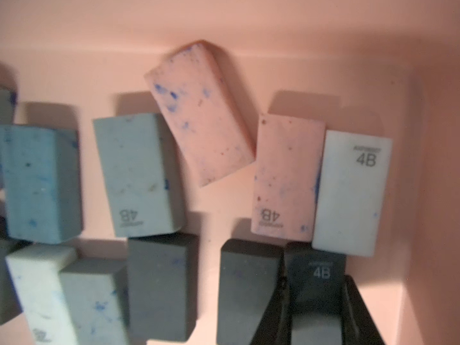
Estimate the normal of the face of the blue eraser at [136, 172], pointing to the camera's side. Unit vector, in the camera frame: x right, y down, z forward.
(-0.39, 0.16, -0.91)
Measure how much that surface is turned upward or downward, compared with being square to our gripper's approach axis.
20° up
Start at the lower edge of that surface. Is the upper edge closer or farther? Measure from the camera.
Closer
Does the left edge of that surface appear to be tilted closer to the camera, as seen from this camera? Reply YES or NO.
NO
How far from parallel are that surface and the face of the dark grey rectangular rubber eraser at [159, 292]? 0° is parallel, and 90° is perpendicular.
4°
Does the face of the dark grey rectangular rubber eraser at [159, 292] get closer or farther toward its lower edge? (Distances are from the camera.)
Farther
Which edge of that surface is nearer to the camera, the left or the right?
Right
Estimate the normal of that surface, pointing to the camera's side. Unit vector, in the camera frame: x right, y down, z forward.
(-0.42, 0.22, -0.88)
